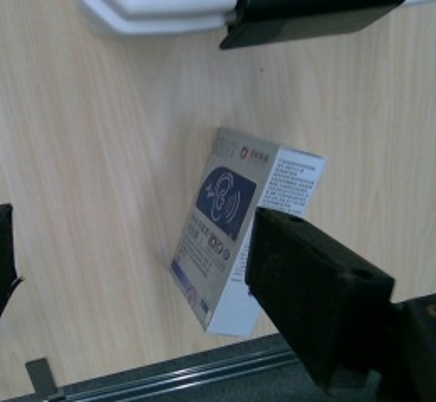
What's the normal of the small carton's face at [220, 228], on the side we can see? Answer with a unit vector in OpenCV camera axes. (-0.85, -0.19, -0.49)
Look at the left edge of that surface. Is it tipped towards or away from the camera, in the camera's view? Away
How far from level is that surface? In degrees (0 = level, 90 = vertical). 90°
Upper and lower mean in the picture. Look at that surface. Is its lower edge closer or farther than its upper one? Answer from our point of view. Closer
